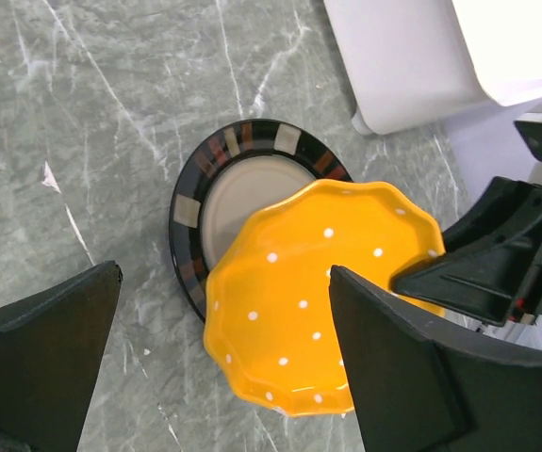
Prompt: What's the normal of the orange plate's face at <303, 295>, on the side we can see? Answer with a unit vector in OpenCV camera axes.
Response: x=0.26, y=0.25, z=-0.93

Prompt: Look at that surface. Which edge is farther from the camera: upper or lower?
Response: Lower.

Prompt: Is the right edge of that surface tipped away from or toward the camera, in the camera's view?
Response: Away.

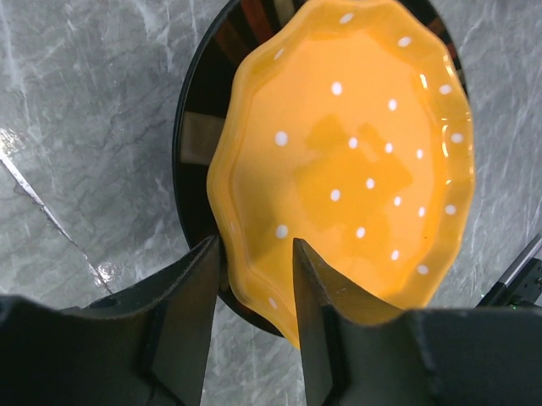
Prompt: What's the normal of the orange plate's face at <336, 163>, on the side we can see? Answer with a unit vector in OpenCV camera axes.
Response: x=0.50, y=0.12, z=-0.86

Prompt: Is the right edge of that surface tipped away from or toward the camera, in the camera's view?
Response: Away.

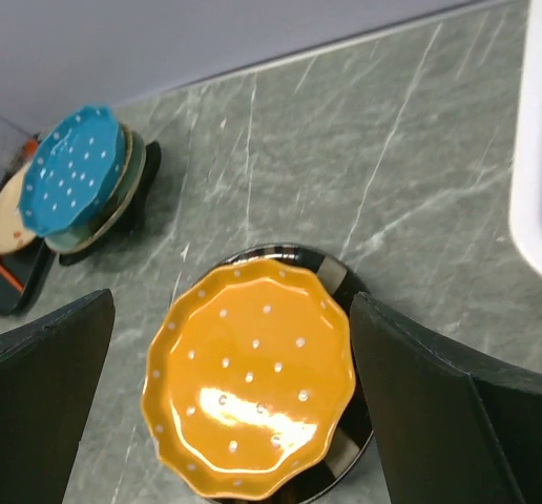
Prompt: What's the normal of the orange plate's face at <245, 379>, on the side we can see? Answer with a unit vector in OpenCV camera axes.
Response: x=-0.43, y=-0.46, z=-0.78

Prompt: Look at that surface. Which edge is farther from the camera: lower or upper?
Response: Upper.

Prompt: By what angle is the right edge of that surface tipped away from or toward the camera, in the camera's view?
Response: 29° toward.

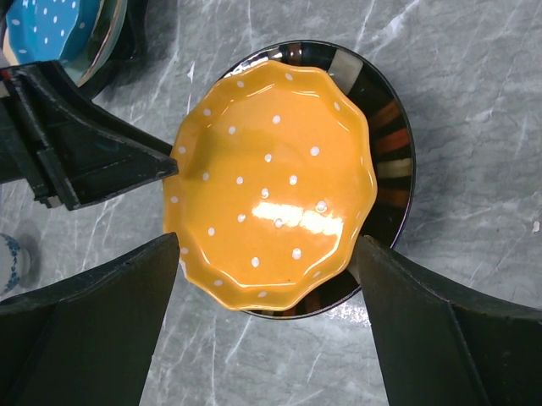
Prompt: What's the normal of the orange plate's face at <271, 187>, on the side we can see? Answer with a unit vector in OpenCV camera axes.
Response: x=-0.53, y=-0.11, z=-0.84

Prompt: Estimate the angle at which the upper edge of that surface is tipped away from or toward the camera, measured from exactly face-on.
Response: 10° away.

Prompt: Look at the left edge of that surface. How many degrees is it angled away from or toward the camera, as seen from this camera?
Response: 32° away.

